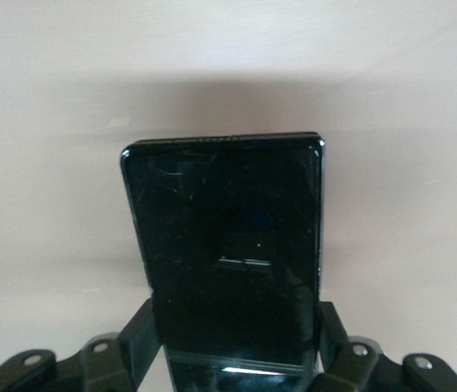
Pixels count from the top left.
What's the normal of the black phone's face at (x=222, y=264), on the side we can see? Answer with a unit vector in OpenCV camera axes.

[-0.15, 0.35, -0.92]

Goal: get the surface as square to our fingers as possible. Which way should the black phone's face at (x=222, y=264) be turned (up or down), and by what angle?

turn it 14° up

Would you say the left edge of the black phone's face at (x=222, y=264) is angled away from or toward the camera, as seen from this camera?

away

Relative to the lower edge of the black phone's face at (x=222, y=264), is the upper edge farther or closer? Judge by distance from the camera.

closer

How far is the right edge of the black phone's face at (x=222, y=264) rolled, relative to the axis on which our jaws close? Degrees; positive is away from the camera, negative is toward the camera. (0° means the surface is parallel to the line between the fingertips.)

-3

